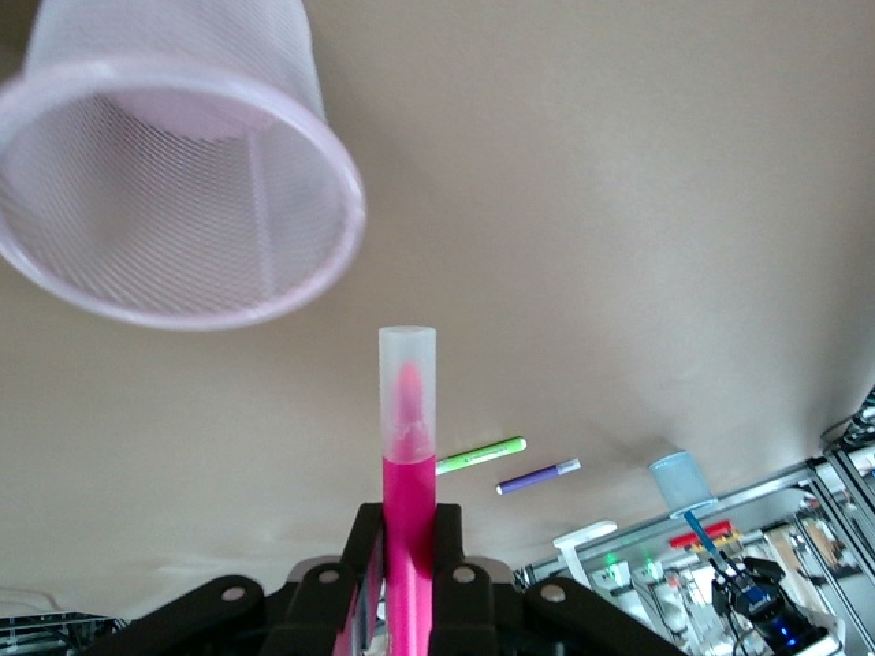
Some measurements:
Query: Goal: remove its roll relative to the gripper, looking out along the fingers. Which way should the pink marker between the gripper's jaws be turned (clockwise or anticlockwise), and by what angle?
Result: Turn it 2 degrees anticlockwise
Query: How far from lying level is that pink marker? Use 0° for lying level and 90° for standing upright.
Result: 52 degrees
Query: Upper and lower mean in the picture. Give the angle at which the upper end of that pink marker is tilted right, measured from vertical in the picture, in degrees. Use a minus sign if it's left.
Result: 0
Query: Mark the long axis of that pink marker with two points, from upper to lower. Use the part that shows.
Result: [410, 327] and [408, 655]
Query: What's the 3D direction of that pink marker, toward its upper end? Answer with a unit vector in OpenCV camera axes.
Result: (0.01, -1.00, -0.04)
